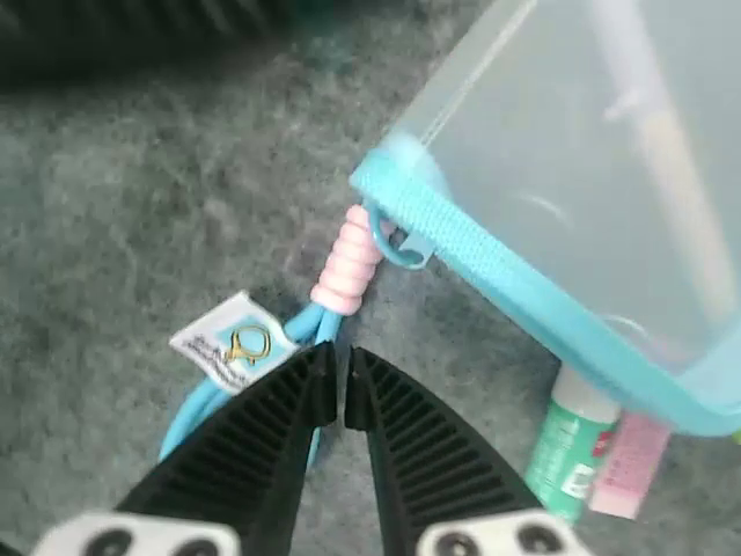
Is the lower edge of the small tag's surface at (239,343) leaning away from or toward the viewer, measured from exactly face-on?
away from the viewer
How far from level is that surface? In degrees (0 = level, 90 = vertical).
3°
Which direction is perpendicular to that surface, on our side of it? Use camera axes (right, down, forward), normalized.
[-0.06, 0.16, -0.98]
